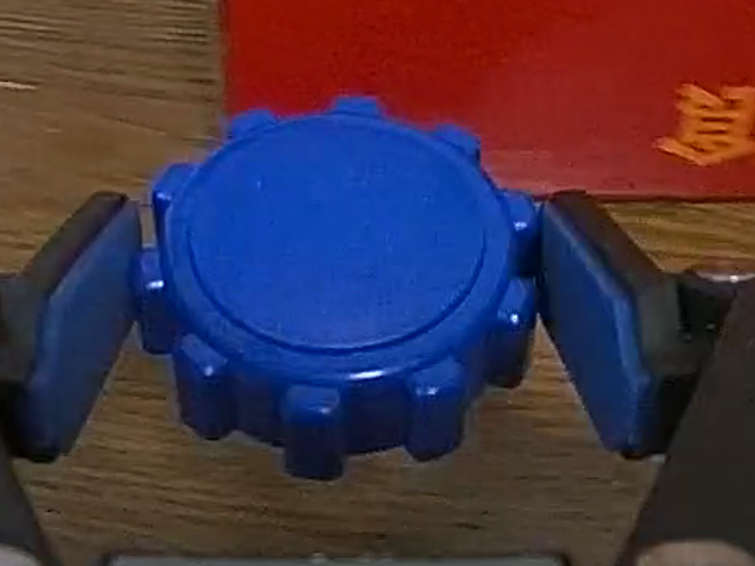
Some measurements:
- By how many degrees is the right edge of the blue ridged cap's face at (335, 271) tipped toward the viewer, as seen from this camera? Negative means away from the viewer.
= 3
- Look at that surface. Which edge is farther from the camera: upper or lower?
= upper
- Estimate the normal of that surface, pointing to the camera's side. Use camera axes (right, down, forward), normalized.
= [-0.01, -0.57, -0.82]
